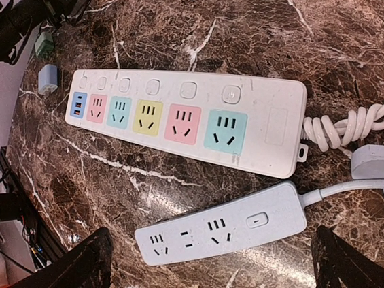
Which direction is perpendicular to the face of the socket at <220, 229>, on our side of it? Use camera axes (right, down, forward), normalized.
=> [-0.46, -0.02, -0.89]
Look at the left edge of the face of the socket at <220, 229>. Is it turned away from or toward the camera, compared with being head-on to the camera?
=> Away.
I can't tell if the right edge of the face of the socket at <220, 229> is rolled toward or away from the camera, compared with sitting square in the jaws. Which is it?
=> Toward.
